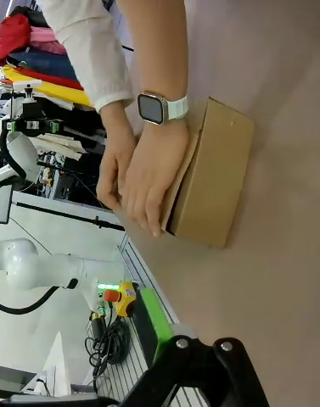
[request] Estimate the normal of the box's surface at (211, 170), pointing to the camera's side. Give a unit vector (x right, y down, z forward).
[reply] (0.37, 0.31, -0.88)
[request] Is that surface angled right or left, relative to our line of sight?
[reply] Right
